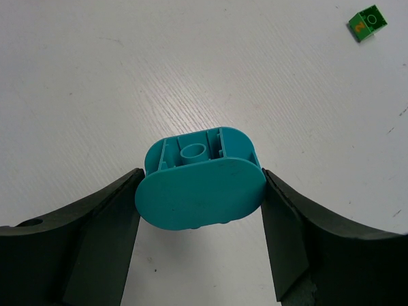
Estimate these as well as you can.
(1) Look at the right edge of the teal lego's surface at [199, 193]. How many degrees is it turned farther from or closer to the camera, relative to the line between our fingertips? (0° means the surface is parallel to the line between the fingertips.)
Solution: Farther from the camera by 5°.
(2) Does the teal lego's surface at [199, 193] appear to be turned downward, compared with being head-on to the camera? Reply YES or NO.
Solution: YES
